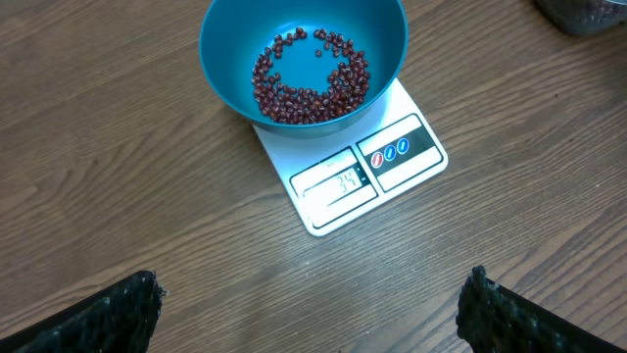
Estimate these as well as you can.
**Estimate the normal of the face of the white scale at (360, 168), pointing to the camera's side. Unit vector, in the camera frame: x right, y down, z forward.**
[-0.03, -0.20, -0.98]

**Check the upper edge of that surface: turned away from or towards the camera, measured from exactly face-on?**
Away.

